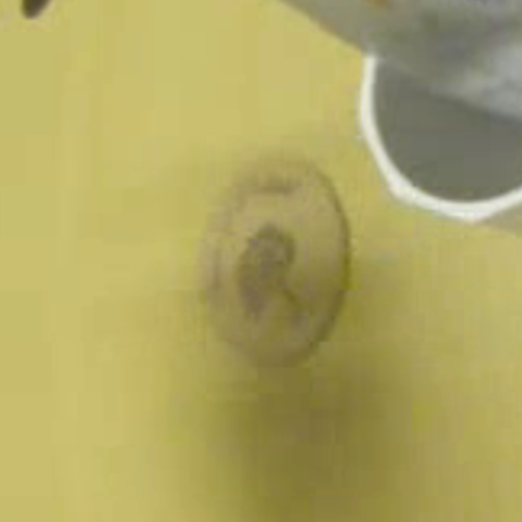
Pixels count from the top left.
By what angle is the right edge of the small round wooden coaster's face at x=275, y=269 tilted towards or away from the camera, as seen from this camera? towards by 52°
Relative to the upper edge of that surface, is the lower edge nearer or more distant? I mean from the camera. nearer
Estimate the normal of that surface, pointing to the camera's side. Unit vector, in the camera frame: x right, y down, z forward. [-0.78, -0.15, -0.60]
